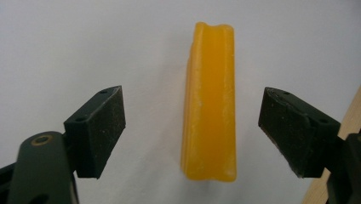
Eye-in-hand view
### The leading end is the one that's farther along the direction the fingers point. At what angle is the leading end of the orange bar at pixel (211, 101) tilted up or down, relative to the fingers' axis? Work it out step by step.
Ends: upper (210, 21); lower (212, 180)
Axis, lower to upper (right, down, forward): x=0.03, y=-0.97, z=0.24
Fingers: x=0.00, y=-0.30, z=0.95
Result: Up by 59°

